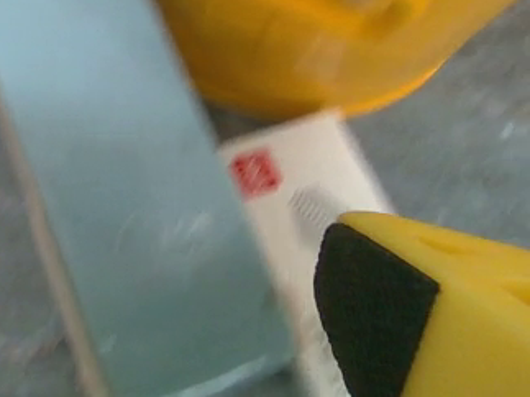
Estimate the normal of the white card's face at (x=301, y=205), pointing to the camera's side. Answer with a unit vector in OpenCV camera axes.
[0.23, -0.17, -0.96]
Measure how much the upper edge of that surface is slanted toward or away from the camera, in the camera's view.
away from the camera by 10°
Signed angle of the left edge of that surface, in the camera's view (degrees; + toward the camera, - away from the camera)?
16
